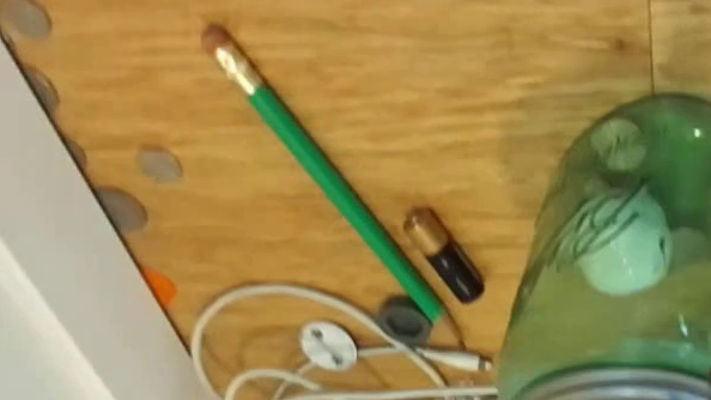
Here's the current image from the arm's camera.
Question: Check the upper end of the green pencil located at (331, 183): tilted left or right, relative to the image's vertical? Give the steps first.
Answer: Ends: upper (205, 27); lower (442, 319)
Result: Left.

